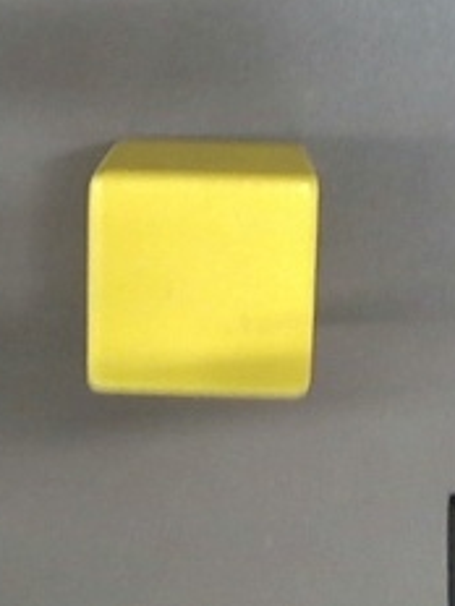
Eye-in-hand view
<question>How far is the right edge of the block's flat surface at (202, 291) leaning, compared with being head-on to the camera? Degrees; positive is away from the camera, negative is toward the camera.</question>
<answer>-2</answer>
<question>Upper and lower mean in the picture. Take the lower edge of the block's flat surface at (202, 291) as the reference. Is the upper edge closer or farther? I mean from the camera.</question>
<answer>Closer</answer>
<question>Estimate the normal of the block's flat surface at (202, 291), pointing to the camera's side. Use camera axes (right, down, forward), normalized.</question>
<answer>x=-0.01, y=0.28, z=-0.96</answer>
